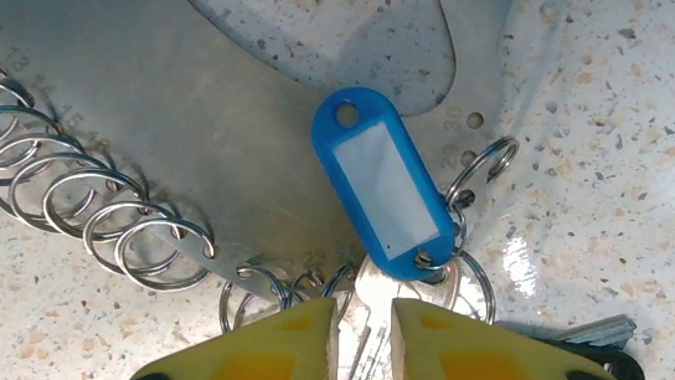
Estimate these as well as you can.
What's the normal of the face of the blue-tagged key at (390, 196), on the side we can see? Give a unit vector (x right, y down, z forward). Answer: [-0.15, 0.13, -0.98]
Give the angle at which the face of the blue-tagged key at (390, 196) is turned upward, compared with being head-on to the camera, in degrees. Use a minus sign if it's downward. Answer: -8
